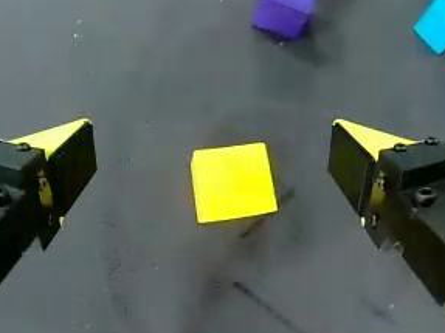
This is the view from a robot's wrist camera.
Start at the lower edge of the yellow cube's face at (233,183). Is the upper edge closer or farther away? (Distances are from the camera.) Farther away.
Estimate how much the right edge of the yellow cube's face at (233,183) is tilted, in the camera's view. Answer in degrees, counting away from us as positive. 7
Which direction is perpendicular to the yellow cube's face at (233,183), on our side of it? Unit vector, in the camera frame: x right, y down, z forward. (0.09, -0.20, -0.98)
